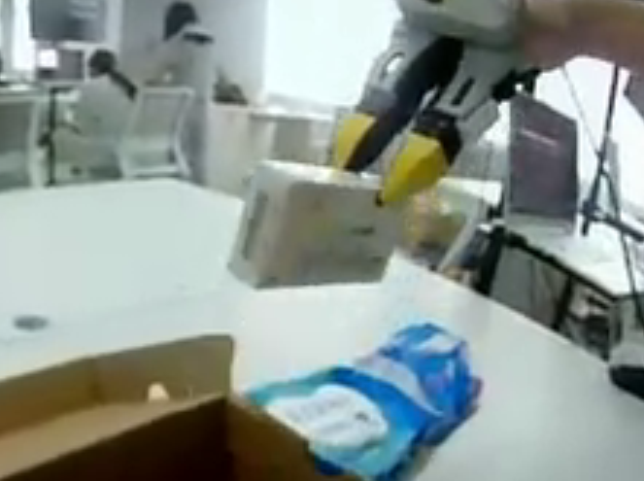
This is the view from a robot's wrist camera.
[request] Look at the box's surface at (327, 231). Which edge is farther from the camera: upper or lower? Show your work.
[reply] Normal (right, down, forward): (0.70, 0.41, -0.58)
Result: The lower edge.
